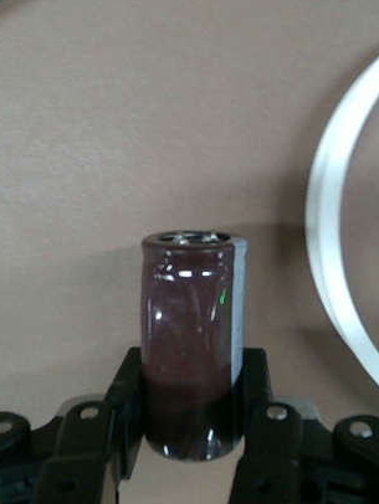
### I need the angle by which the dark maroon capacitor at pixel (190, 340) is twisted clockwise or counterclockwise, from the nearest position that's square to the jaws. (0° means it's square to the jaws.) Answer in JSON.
{"direction": "none", "degrees": 0}

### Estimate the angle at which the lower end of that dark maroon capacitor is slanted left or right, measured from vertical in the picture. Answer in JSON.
{"direction": "right", "degrees": 1}

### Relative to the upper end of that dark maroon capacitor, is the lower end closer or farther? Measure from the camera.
Farther

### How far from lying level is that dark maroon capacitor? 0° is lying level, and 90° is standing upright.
0 degrees

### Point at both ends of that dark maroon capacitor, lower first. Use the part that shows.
(193, 461) and (188, 231)

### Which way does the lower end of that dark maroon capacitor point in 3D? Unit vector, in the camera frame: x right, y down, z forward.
x=0.02, y=0.99, z=0.12

